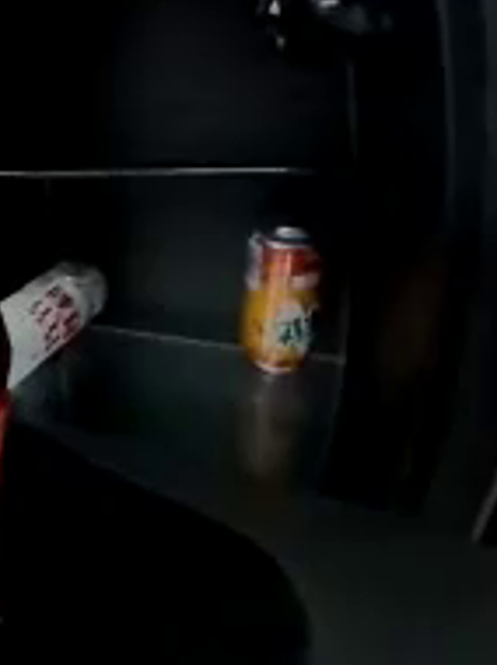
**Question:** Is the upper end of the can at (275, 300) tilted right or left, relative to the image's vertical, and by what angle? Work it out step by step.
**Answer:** Ends: upper (280, 228); lower (266, 372)
Result: 6° right

